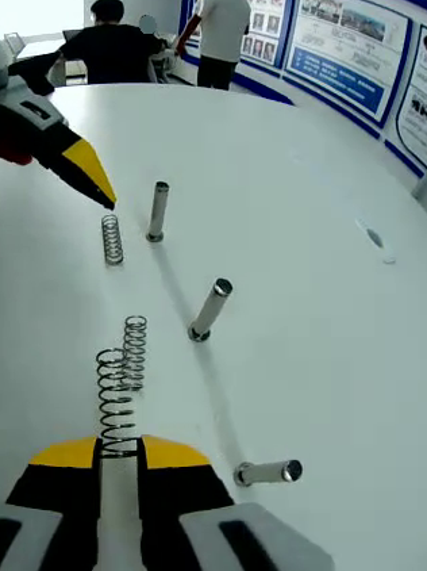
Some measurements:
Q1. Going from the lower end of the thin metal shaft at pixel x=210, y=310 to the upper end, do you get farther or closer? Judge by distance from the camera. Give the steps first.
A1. Ends: upper x=226, y=280; lower x=194, y=340
Axis, lower to upper (right, down, forward): x=0.29, y=-0.60, z=-0.74
Result: closer

